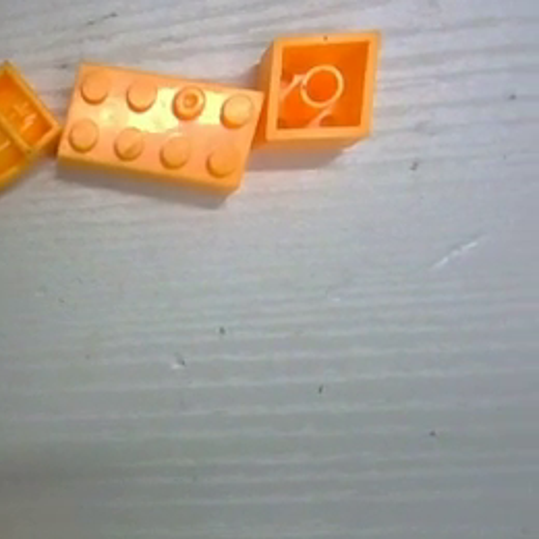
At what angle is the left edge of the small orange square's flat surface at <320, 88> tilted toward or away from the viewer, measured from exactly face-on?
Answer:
Toward the viewer by 6 degrees.
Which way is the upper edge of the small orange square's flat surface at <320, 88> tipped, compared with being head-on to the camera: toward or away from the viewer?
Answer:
Away from the viewer.
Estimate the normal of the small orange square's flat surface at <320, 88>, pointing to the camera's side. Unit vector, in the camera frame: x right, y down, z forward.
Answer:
x=0.08, y=-0.08, z=-0.99
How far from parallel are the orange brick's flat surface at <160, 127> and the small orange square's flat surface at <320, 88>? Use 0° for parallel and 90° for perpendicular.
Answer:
8 degrees.
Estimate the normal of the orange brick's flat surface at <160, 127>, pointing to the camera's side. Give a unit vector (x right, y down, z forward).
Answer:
x=0.21, y=-0.06, z=-0.98
